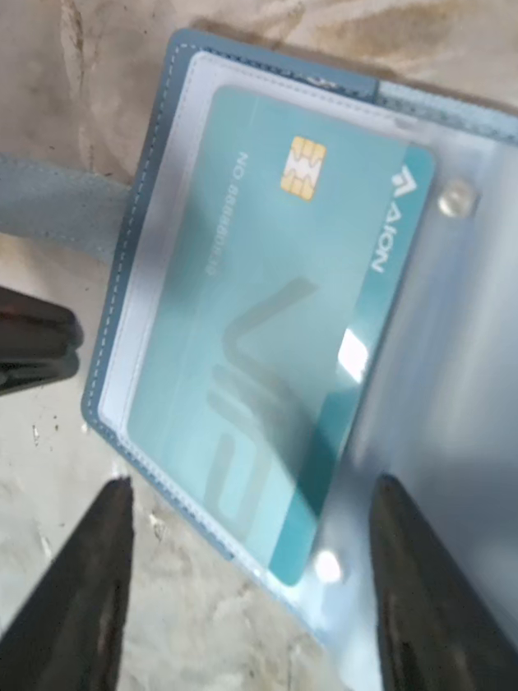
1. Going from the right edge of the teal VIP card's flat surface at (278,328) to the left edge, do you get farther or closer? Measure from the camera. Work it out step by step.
Normal (right, down, forward): [-0.59, 0.15, -0.80]
Result: Farther
